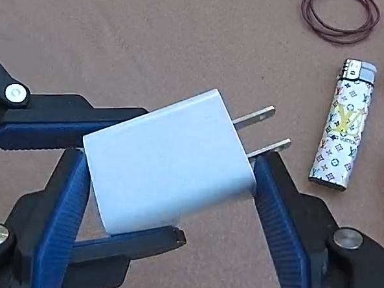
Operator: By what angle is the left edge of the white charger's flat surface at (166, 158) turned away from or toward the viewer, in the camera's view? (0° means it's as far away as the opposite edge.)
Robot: Away from the viewer by 6 degrees.
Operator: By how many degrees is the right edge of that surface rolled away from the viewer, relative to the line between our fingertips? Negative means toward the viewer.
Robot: -5
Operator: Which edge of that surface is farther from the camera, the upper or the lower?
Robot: The upper edge.
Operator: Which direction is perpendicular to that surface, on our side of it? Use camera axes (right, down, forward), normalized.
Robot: x=-0.04, y=-0.34, z=-0.94
